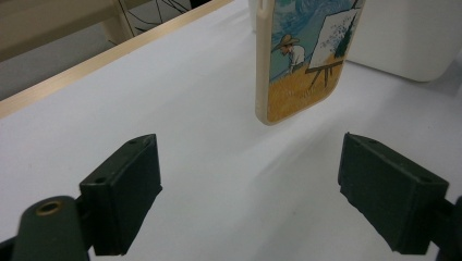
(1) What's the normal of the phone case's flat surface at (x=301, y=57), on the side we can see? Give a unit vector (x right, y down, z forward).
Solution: (0.49, 0.55, -0.68)
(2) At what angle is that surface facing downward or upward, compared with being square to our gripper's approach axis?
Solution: 22 degrees down.
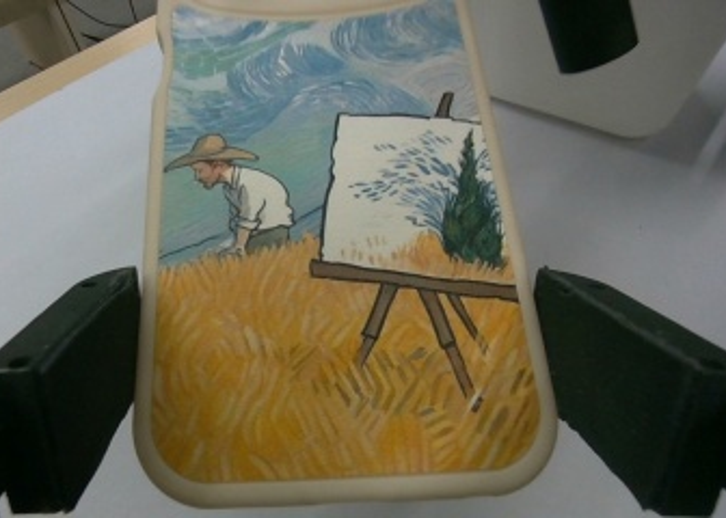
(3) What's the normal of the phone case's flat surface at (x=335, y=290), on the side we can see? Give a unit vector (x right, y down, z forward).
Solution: (0.12, -0.38, -0.92)
